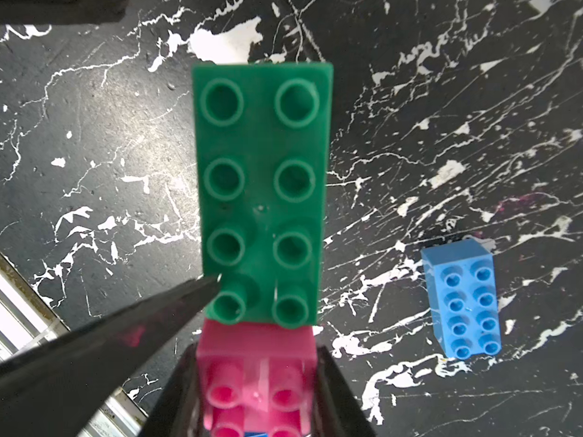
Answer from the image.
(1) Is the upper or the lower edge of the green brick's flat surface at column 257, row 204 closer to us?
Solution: Upper
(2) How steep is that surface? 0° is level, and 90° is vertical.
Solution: 1°
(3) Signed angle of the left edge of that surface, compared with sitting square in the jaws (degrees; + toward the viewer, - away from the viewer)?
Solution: -4
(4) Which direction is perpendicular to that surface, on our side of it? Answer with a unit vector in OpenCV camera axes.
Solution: [0.01, 0.39, -0.92]
